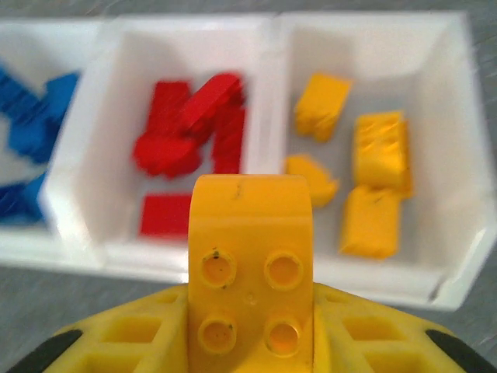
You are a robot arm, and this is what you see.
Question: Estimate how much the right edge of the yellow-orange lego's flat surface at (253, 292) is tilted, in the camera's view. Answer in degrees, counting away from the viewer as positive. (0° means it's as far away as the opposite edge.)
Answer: 0

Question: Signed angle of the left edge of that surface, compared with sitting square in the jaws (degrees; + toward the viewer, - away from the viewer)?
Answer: 0

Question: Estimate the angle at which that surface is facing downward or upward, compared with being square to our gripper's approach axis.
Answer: 28 degrees up.

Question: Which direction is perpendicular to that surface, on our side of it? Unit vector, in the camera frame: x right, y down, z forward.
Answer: (-0.01, -0.02, -1.00)

